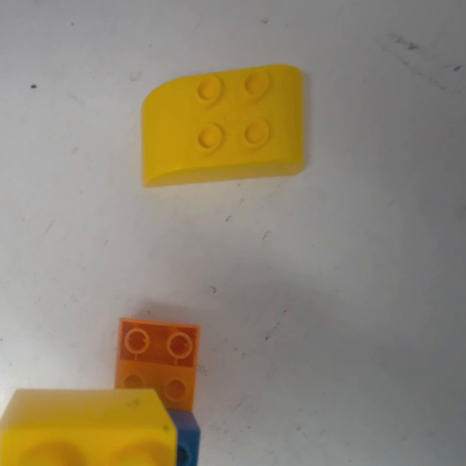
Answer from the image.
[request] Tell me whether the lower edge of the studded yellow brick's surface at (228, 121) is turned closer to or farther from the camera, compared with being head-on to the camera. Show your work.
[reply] Normal (right, down, forward): (0.39, -0.12, -0.92)
Result: Closer to the camera
